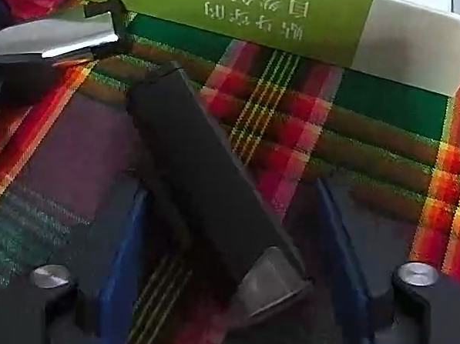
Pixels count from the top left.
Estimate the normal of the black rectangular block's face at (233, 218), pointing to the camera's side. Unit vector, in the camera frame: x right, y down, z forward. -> (-0.05, -0.44, -0.90)
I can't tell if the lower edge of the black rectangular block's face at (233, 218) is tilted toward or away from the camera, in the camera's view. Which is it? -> toward
